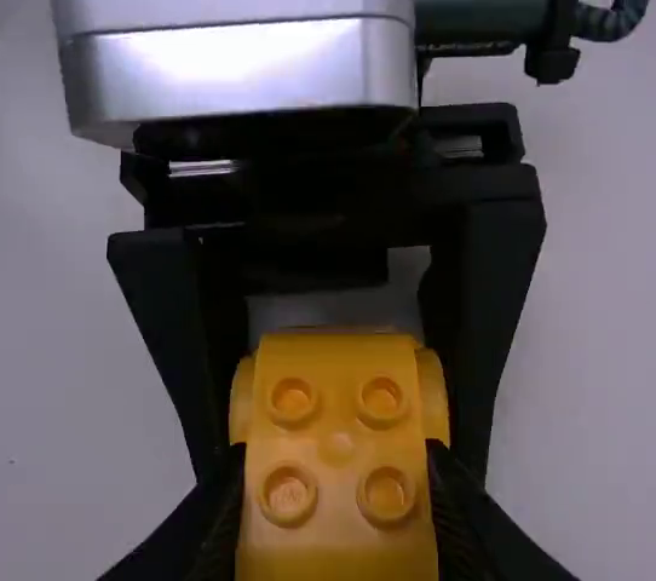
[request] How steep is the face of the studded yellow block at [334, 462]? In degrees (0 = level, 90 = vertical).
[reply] 5 degrees
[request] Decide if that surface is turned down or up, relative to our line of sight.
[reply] up
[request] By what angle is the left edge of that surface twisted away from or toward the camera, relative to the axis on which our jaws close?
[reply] toward by 2 degrees
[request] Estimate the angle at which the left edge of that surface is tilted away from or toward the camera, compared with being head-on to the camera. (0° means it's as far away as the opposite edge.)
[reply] toward by 1 degree
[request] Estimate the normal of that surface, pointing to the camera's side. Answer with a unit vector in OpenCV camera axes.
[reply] (0.00, -0.54, -0.84)
